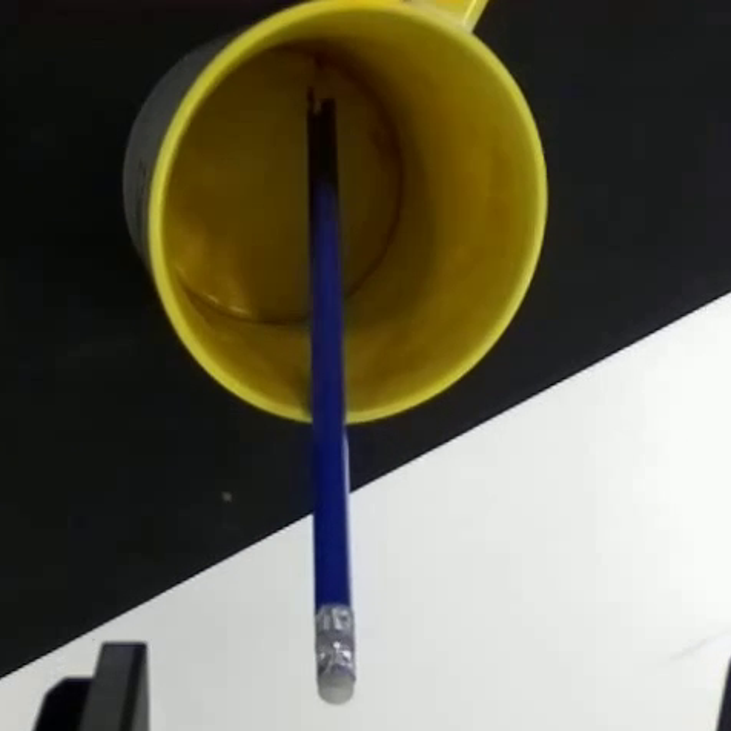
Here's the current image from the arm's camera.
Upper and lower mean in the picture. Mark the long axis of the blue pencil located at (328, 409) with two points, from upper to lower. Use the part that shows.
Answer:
(321, 93) and (335, 702)
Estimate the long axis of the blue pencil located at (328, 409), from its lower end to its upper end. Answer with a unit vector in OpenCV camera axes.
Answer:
x=-0.04, y=-0.78, z=0.62
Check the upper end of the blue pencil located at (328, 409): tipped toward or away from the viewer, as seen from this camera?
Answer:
Away
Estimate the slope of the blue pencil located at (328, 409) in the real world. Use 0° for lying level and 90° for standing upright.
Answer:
51 degrees
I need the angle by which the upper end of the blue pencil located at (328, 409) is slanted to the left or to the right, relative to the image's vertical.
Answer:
1 degree left
